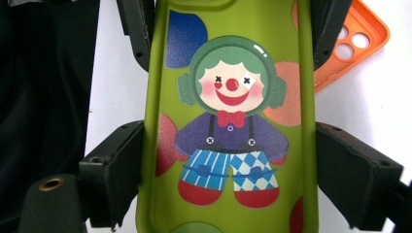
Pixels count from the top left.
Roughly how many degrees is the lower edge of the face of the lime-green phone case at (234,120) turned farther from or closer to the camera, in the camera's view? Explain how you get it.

Normal (right, down, forward): x=-0.02, y=-0.15, z=-0.99
Result: Closer to the camera by 7°

